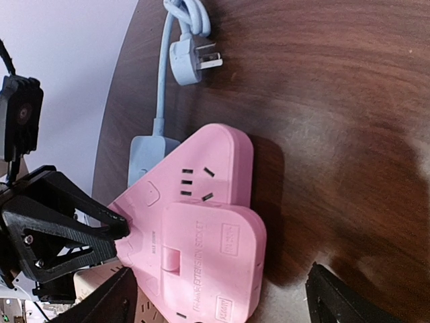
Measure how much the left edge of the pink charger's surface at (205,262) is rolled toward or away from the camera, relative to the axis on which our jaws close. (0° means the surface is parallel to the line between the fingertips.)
30° away from the camera

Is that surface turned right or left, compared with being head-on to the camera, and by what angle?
36° left

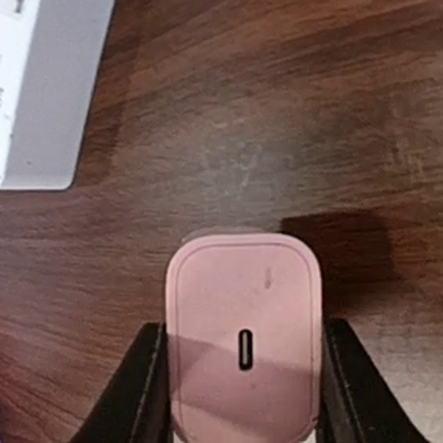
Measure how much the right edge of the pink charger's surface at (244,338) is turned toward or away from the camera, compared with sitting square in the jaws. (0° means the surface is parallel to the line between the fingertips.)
2° toward the camera

